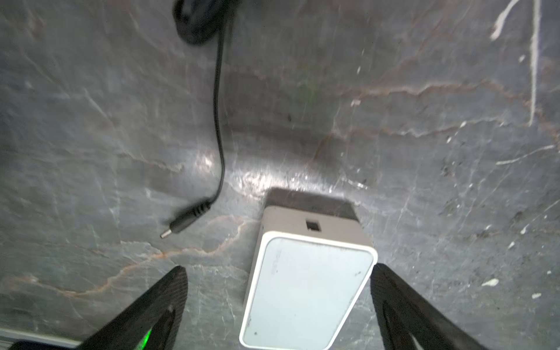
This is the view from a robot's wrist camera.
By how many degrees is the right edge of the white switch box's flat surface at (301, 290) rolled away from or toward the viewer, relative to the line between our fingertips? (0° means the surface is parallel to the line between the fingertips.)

2° away from the viewer

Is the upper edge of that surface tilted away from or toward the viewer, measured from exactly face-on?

Toward the viewer

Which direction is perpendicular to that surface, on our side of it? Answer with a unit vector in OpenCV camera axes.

x=0.05, y=0.43, z=-0.90

